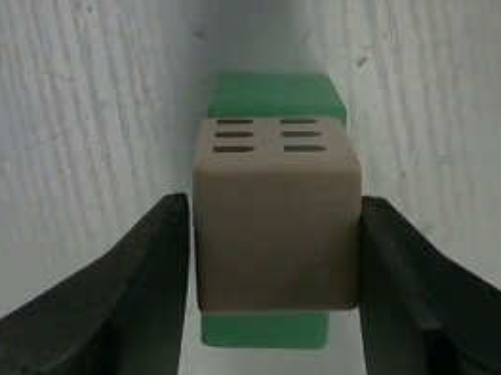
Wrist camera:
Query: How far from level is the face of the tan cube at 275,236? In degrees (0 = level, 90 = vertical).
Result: 6°.
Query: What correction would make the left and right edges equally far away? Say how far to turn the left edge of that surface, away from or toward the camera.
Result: Turn it away from the camera by 2°.
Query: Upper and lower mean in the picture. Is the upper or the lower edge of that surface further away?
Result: Lower.
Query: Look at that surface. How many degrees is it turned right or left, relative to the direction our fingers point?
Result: Right by 4°.
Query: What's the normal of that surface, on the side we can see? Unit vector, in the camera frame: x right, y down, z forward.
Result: x=0.00, y=0.27, z=-0.96
